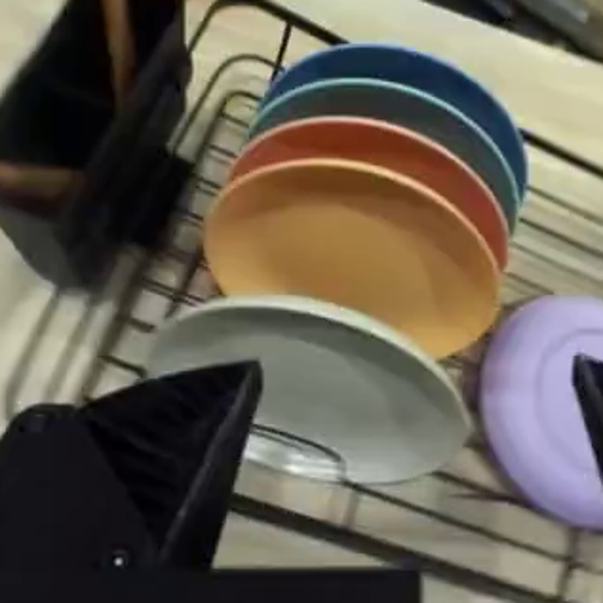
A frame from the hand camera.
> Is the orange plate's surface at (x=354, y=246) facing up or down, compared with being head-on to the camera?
Down
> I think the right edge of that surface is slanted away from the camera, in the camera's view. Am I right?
Nope
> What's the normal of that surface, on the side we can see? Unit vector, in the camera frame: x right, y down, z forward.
x=-0.23, y=0.74, z=-0.63
